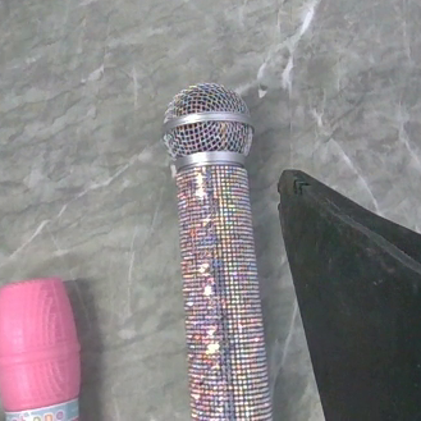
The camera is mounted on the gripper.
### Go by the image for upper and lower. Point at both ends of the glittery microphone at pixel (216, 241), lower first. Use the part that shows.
(231, 420) and (203, 84)

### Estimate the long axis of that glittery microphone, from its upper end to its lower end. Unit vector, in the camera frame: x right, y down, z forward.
[0.07, 0.99, -0.11]

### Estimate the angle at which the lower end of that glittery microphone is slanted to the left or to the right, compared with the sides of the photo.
5 deg to the right

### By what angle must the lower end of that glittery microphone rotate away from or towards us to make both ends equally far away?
Turn it 4 deg away from us

